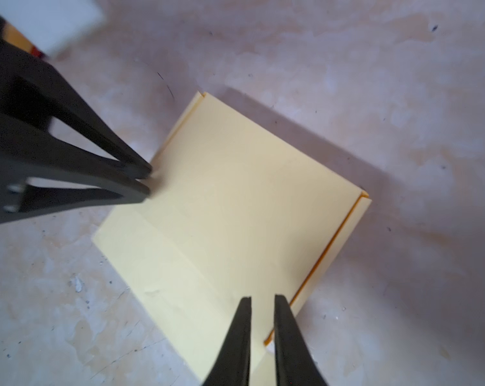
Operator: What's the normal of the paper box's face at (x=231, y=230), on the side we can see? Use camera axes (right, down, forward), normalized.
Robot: [-0.33, -0.22, -0.92]
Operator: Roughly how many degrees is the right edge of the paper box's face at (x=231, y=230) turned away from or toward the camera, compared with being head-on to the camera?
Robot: 22° toward the camera
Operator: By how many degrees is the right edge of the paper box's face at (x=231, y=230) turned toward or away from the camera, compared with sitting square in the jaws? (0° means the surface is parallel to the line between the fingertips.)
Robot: 16° toward the camera
